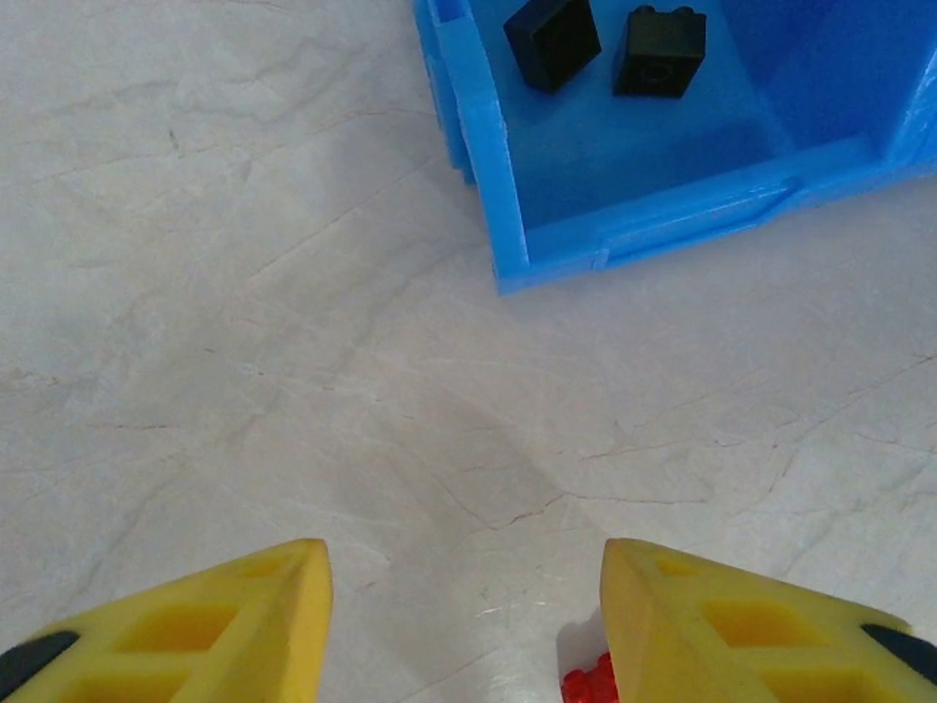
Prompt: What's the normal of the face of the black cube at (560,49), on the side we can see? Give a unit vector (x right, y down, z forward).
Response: [0.53, 0.54, -0.66]

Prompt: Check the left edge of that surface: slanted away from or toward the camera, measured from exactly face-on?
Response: toward

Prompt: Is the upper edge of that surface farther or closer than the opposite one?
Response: closer

